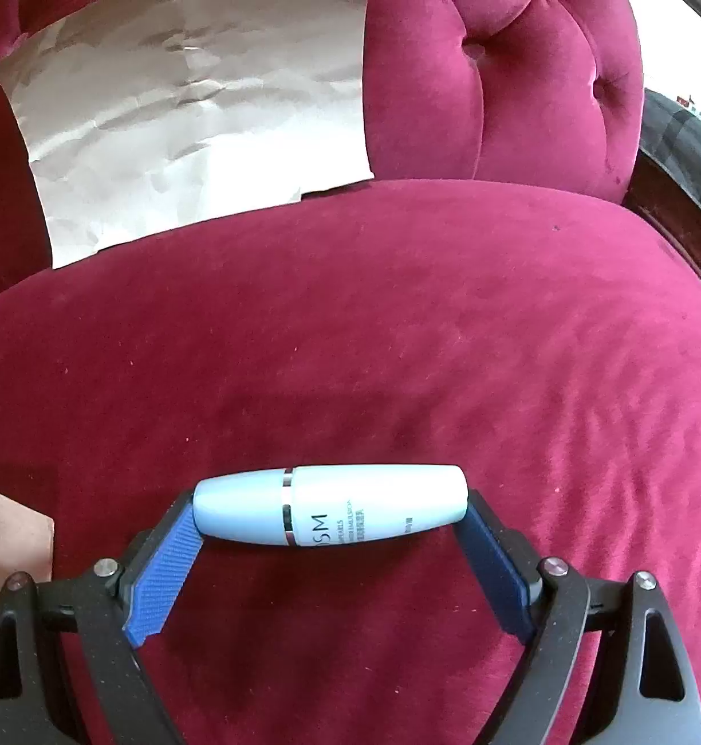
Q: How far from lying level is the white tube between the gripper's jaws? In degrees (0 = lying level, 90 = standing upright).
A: 1°
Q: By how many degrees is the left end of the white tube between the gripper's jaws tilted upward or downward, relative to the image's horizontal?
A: down by 3°
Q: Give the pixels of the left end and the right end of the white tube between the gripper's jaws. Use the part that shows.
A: [194, 509] and [468, 494]
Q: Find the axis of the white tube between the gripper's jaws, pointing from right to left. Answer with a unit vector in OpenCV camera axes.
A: [-1.00, 0.07, -0.02]
